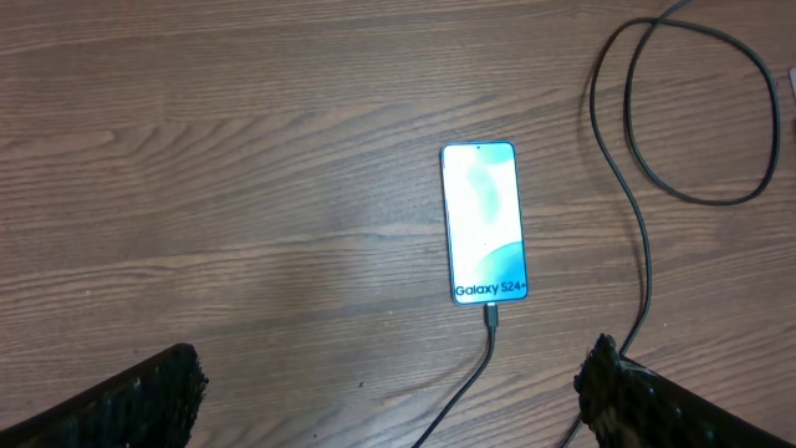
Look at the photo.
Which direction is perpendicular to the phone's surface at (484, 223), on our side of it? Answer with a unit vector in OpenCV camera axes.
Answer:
(0.09, -0.08, -0.99)
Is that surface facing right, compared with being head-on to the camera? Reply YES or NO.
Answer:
YES
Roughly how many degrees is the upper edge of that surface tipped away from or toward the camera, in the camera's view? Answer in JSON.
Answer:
{"direction": "away", "degrees": 5}
